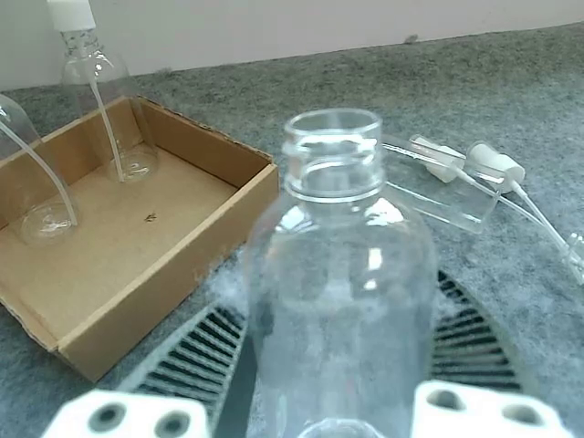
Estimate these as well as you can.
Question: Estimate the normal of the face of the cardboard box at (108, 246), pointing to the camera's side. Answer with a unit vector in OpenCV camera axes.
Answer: x=-0.03, y=-0.68, z=-0.74

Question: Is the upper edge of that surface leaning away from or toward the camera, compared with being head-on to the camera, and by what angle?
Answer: Away from the camera by 42°.

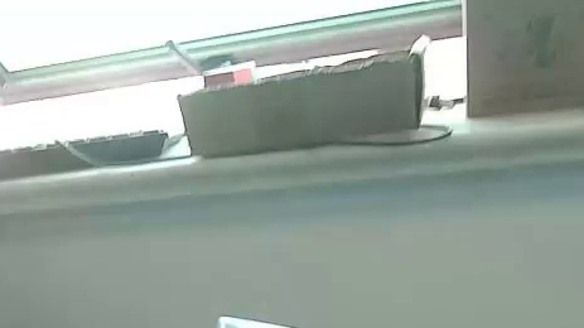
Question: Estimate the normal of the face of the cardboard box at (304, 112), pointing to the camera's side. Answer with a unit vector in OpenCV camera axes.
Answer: x=-0.13, y=0.25, z=-0.96

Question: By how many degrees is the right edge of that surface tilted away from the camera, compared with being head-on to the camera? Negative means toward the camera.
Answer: -7

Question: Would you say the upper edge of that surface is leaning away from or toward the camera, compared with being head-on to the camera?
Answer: Toward the camera.

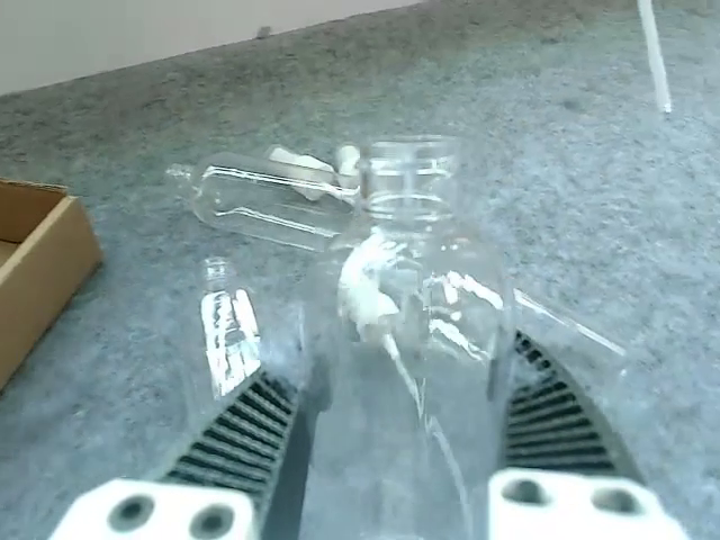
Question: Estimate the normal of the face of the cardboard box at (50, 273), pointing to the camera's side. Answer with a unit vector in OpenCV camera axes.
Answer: x=0.98, y=0.19, z=-0.09

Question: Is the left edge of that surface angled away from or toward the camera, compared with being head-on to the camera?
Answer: Toward the camera.

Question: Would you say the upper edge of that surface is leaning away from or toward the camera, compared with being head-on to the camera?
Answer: Toward the camera.

